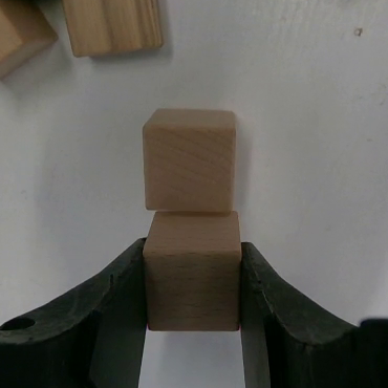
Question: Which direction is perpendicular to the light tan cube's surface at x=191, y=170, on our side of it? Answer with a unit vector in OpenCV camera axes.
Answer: (-0.03, 0.41, -0.91)

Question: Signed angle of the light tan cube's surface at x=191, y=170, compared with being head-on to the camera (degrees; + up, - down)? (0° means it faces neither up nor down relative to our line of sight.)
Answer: -21

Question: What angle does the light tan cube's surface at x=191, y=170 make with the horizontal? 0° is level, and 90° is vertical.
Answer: 3 degrees

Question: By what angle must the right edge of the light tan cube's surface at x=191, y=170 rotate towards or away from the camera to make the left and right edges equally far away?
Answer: turn it 2 degrees away from the camera

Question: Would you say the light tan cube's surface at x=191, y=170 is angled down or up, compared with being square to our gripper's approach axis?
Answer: up

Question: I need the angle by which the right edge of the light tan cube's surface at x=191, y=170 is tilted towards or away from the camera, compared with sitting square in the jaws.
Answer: 1 degree away

